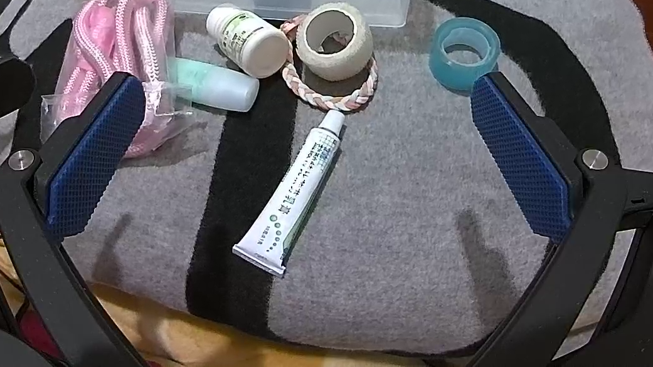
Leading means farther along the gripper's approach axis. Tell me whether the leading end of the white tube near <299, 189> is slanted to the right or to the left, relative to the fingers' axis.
Right.
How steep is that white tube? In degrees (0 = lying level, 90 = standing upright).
2 degrees.
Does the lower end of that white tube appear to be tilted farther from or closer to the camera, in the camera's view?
Closer.
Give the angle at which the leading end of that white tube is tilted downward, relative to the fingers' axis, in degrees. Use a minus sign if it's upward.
-31
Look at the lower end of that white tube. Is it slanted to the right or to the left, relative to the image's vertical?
Left.
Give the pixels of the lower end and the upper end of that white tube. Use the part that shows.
<256, 267> and <340, 109>
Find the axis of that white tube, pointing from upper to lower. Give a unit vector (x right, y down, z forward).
[-0.40, 0.89, -0.22]
